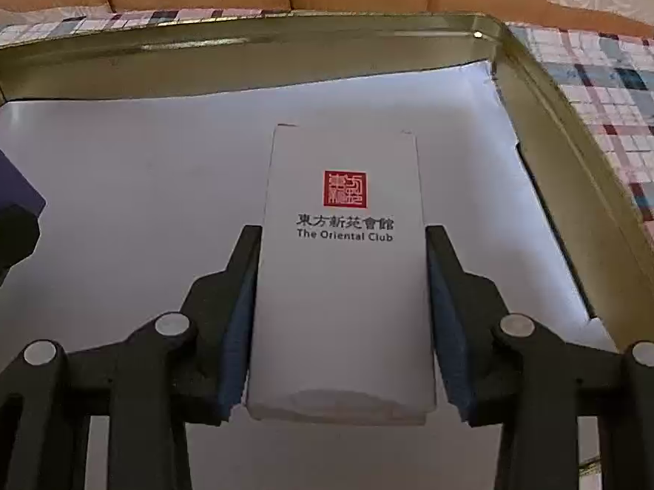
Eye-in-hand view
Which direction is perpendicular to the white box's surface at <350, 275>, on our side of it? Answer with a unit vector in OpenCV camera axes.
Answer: x=0.04, y=-0.39, z=-0.92
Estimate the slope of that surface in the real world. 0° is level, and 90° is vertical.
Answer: 9°
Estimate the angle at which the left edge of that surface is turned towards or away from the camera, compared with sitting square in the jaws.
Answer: towards the camera by 3°
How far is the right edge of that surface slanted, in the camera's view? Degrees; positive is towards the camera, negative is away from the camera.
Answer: -5
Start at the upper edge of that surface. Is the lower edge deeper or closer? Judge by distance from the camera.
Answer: closer
